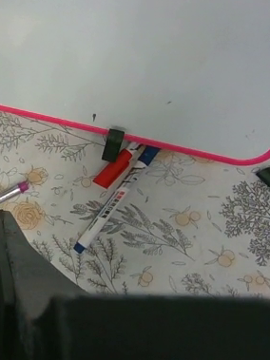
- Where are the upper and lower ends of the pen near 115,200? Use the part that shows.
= 154,146 and 76,252
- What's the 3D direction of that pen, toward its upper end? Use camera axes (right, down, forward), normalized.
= x=0.57, y=-0.81, z=0.15
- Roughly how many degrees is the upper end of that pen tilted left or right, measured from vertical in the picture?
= Right by 37°.
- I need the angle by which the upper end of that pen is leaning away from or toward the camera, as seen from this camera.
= Away from the camera by 5°.
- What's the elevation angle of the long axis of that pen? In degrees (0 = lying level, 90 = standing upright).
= 0°.
